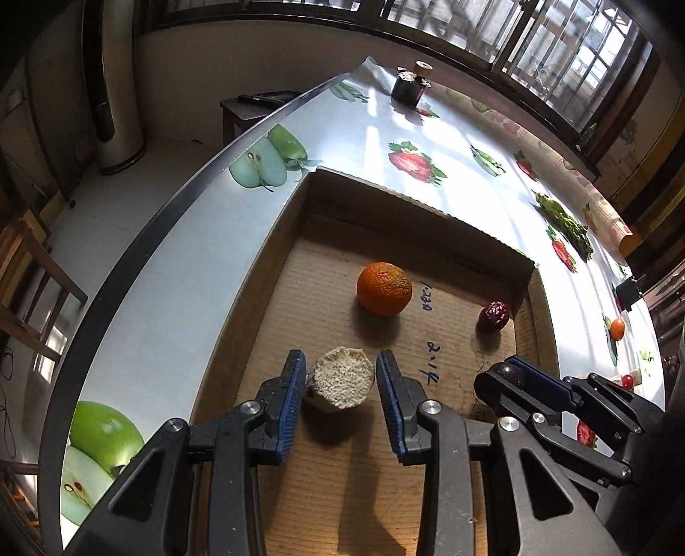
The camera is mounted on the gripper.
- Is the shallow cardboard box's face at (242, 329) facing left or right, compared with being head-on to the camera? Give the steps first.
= Normal (right, down, forward): x=0.98, y=0.19, z=-0.09
Result: right
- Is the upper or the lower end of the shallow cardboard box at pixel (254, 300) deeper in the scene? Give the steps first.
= Ends: lower (208, 429); upper (314, 175)
Axis, upper to lower (right, down, forward): x=-0.22, y=0.81, z=-0.55
Result: upper
